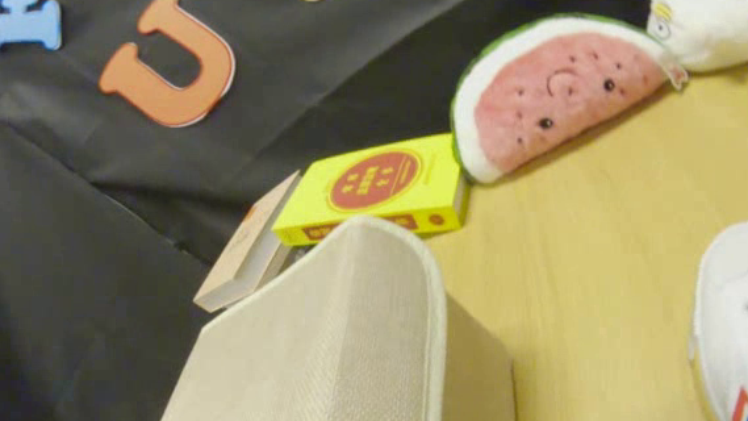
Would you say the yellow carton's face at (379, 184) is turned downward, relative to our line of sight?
Nope.
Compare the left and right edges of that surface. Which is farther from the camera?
Left.
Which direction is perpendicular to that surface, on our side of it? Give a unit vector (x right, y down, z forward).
(-0.41, -0.68, -0.61)
